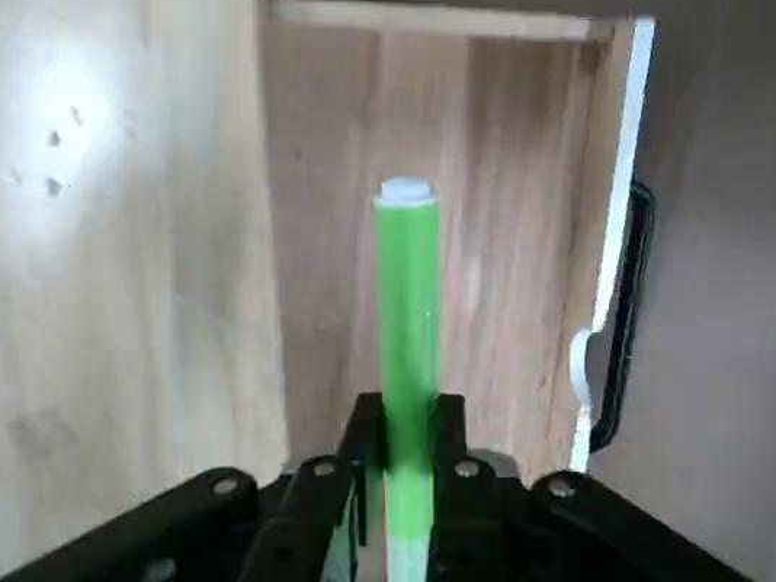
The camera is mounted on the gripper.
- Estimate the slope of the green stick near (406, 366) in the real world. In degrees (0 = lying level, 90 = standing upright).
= 7 degrees
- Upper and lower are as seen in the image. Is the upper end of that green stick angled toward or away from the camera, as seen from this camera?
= Toward the camera
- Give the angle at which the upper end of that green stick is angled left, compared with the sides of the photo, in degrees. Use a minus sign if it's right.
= 1
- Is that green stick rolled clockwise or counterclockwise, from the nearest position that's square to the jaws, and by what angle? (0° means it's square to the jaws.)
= 0 degrees
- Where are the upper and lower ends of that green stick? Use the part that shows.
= (403, 179) and (410, 581)
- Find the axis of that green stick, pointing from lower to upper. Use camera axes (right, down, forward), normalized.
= (-0.02, -0.98, -0.21)
